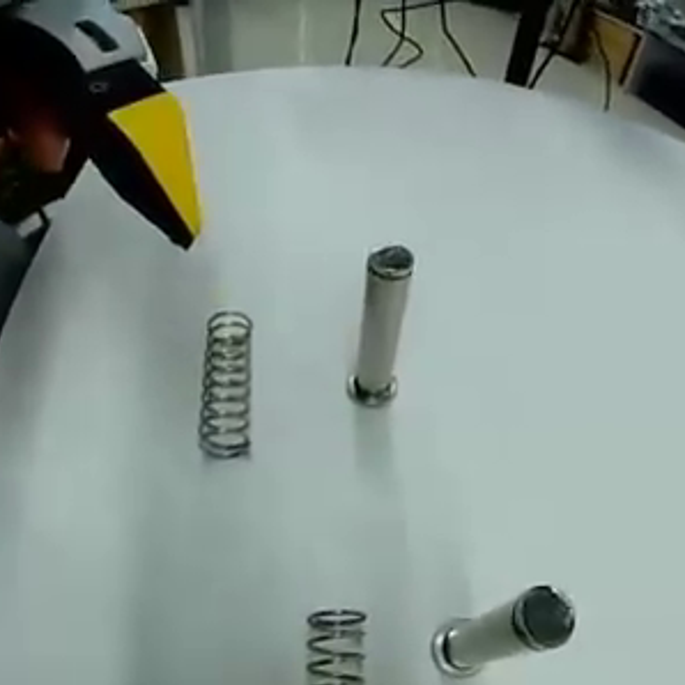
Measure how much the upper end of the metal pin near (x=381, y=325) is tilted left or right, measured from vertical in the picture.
right by 8 degrees
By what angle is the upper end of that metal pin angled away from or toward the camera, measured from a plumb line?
toward the camera by 3 degrees
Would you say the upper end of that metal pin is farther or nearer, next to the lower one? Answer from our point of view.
nearer
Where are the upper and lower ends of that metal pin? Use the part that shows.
(x=393, y=245) and (x=369, y=406)
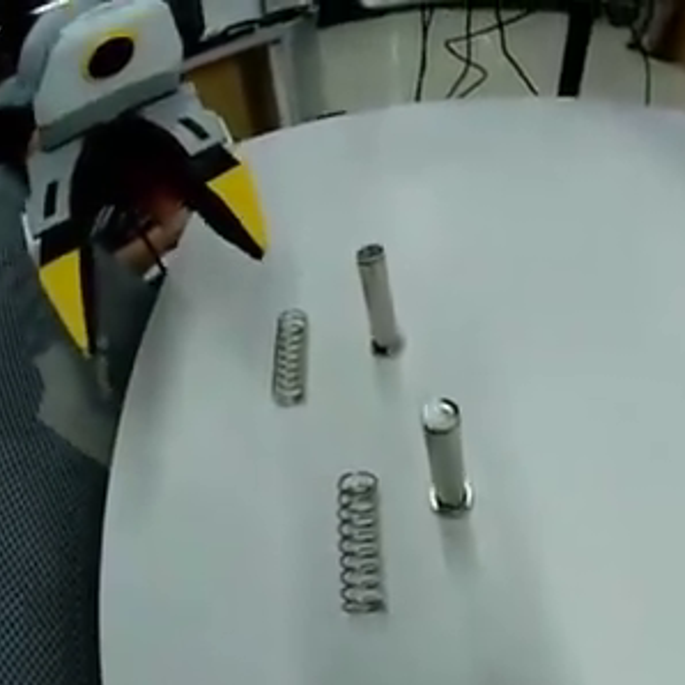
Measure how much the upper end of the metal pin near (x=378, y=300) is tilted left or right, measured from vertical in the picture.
left by 10 degrees
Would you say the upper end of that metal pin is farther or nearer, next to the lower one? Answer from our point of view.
nearer
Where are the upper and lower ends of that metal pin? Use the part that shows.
(x=368, y=244) and (x=389, y=355)
